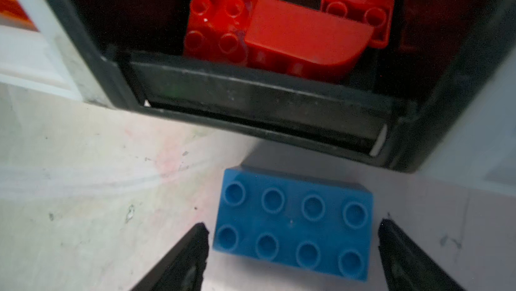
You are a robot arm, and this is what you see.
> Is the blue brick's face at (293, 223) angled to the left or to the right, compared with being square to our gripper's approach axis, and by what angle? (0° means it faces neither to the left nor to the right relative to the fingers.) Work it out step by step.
Normal (right, down, forward): (-0.17, -0.04, -0.98)
Fingers: (0.13, -0.58, 0.81)
Result: 2° left
